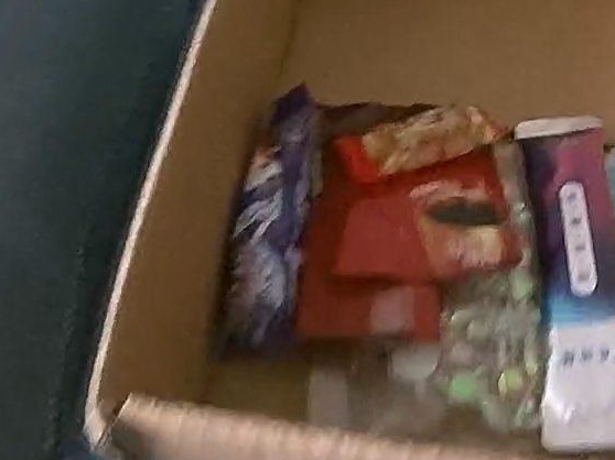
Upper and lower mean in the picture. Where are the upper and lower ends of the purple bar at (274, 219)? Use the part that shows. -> (302, 86) and (249, 351)
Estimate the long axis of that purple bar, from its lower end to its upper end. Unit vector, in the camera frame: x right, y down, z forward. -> [0.15, -0.86, 0.48]
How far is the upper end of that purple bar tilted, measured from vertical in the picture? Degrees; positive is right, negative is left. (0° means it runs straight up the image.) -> 11
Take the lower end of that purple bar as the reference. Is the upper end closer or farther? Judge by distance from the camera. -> Farther.
